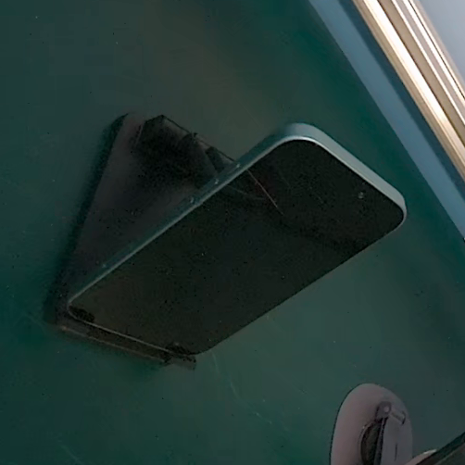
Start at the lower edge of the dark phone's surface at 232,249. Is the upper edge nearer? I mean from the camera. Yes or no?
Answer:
Yes
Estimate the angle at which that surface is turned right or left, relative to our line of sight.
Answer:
Left by 7°
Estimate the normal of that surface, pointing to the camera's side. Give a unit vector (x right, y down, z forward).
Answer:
x=-0.08, y=0.76, z=-0.64
